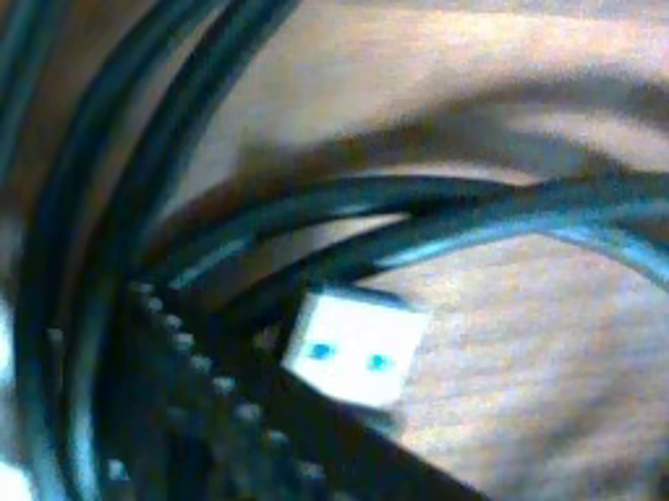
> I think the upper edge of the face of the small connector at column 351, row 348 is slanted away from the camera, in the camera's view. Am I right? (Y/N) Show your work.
Normal (right, down, forward): [0.51, 0.46, -0.73]
Result: N
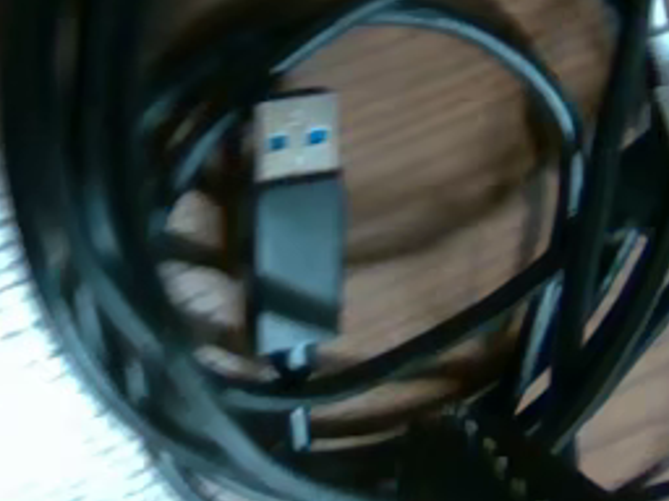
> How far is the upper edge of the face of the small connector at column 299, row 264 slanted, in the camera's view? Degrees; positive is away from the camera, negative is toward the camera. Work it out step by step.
Normal (right, down, forward): [0.46, 0.42, -0.78]
Result: -29
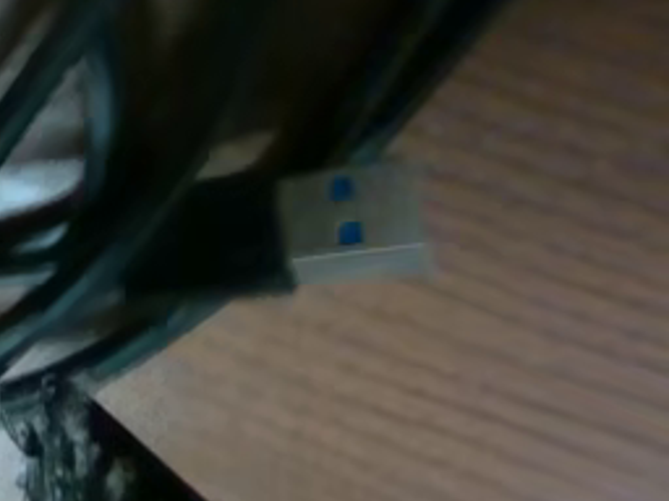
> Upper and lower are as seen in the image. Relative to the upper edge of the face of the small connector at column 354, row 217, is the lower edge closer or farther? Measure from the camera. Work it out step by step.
Normal (right, down, forward): [0.17, -0.35, -0.92]
Result: closer
